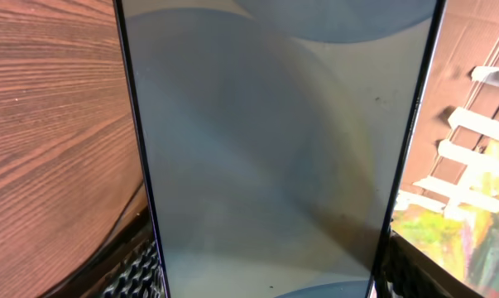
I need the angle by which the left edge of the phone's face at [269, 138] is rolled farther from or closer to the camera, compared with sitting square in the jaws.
farther by 1°
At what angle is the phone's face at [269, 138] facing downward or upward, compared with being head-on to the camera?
down by 21°
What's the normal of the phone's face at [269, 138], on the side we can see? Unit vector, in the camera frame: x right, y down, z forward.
(-0.04, 0.39, -0.92)
